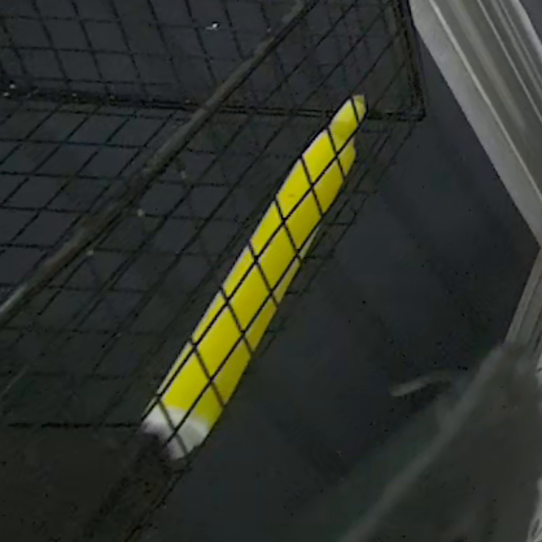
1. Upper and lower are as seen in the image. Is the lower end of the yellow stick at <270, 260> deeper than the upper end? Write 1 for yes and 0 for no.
0
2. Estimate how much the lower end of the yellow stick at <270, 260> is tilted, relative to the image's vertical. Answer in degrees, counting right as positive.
-29
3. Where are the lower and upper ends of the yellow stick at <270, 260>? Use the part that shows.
<161, 456> and <361, 97>
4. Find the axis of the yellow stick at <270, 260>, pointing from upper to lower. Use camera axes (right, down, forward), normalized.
[-0.33, 0.78, -0.53]
